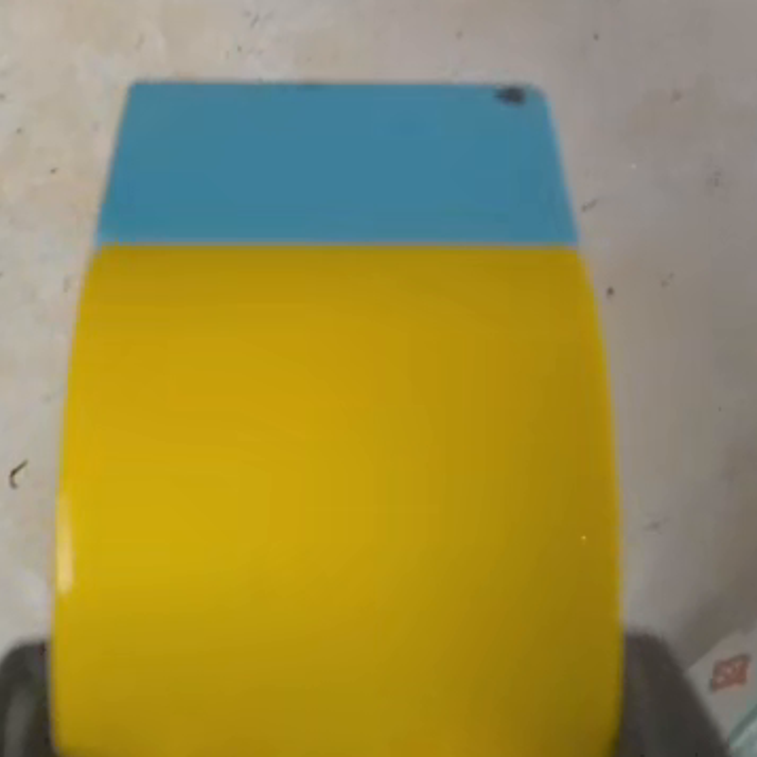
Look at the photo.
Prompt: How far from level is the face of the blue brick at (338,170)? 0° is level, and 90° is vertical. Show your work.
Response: Normal (right, down, forward): (0.03, -0.74, -0.67)
Up: (0.34, 0.35, -0.87)
Result: 70 degrees

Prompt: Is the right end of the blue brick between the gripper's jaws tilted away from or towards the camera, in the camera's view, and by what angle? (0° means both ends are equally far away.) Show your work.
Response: Ends: right (575,170); left (95,177)
Axis, left to right (right, down, forward): (1.00, -0.02, 0.06)
Result: away from the camera by 2 degrees

